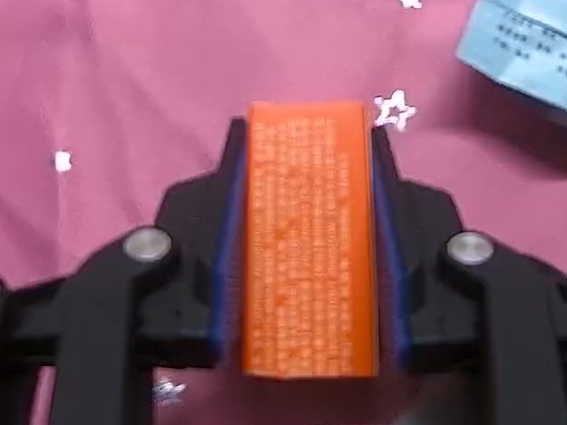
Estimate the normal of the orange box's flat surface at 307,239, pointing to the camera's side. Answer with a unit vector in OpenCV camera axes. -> (-0.06, -0.29, -0.96)
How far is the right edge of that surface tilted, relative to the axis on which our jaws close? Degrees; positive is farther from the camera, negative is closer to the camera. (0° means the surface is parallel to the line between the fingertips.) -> -2
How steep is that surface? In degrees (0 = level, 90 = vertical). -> 8 degrees
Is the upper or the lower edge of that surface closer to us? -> the lower edge
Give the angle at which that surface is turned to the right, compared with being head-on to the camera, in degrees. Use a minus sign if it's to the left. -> -1
